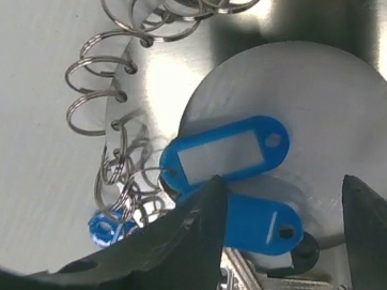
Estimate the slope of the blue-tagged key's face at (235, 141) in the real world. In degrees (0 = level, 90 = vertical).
6°
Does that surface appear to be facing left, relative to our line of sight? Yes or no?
yes
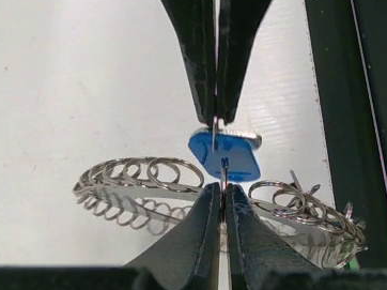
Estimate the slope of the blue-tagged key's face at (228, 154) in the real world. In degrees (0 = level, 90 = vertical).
80°
